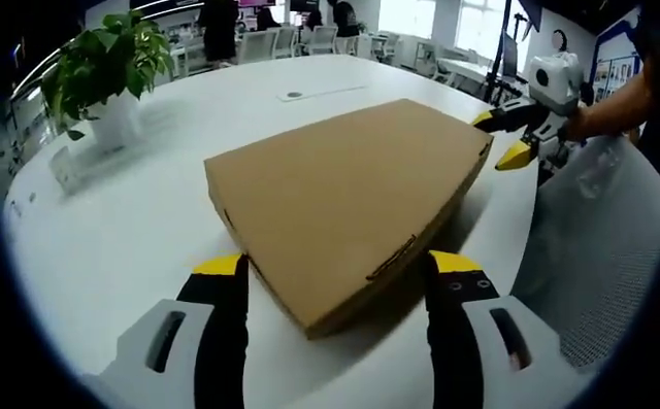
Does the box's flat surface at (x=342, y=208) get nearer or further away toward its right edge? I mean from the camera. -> further away
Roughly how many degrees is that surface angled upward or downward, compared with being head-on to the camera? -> up by 40 deg
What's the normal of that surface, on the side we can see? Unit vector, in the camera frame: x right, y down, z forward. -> [0.13, -0.65, -0.75]
